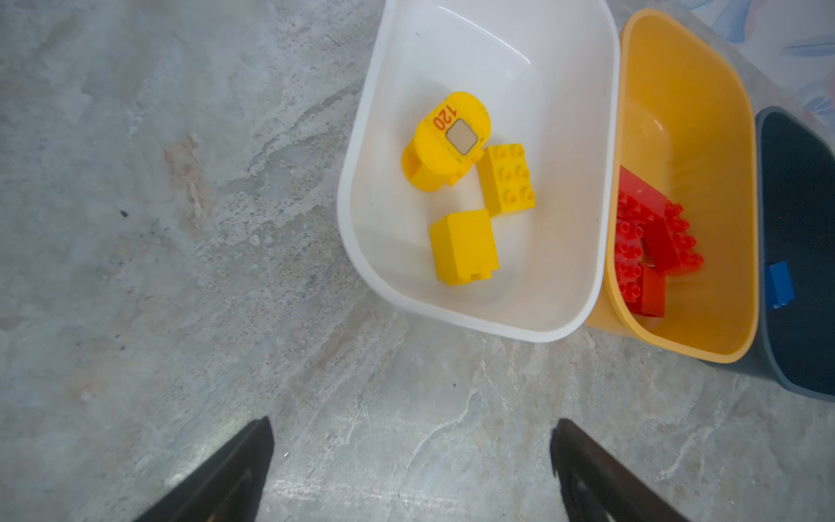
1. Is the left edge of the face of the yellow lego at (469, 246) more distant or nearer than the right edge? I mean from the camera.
Nearer.
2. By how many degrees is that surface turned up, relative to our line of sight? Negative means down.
11
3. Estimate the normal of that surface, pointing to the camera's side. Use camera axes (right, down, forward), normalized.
x=0.32, y=-0.12, z=-0.94
